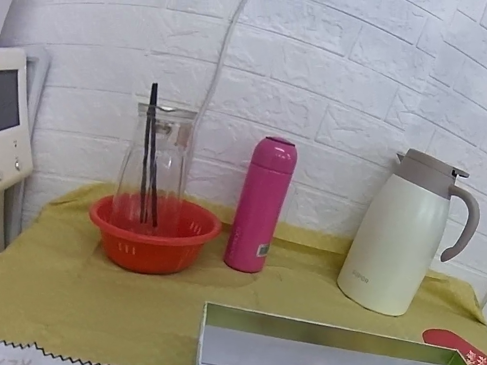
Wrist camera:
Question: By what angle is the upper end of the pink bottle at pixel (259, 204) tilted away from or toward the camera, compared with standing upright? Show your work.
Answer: Ends: upper (281, 138); lower (240, 271)
Axis, lower to upper (right, down, forward): x=0.27, y=-0.95, z=-0.17
Up: x=0.27, y=-0.94, z=-0.21
Result: away from the camera by 3°

